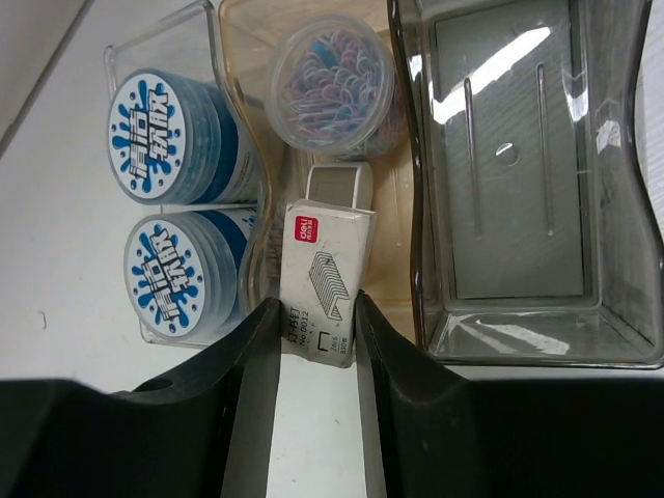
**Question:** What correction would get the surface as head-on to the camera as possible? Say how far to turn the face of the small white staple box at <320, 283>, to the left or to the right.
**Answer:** turn it 20 degrees right

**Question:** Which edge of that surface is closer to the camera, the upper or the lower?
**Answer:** upper

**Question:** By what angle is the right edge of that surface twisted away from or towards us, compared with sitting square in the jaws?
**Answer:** 18 degrees towards

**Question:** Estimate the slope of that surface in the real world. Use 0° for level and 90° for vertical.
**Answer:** 7 degrees

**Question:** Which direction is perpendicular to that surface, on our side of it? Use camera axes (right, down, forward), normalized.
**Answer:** (-0.32, 0.10, -0.94)

